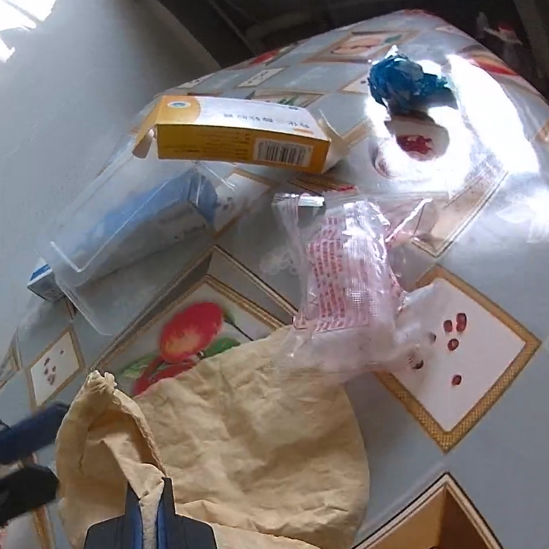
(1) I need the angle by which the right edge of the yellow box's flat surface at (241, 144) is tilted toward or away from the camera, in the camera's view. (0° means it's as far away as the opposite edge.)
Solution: 3 degrees away
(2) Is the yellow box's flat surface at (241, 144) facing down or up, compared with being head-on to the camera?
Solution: down
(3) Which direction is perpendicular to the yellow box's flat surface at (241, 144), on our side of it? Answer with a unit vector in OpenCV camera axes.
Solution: [0.07, 0.72, -0.69]
